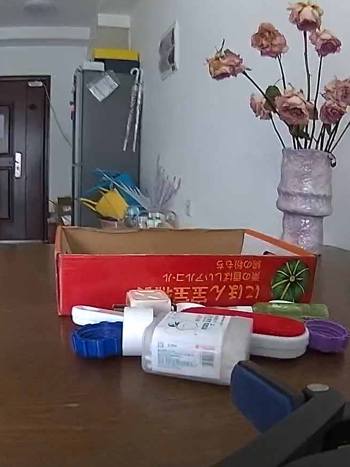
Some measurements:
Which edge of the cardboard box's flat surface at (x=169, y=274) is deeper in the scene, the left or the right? Right
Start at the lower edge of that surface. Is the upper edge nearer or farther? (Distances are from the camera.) Nearer
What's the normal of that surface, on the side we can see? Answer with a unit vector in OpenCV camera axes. x=0.27, y=0.19, z=-0.95
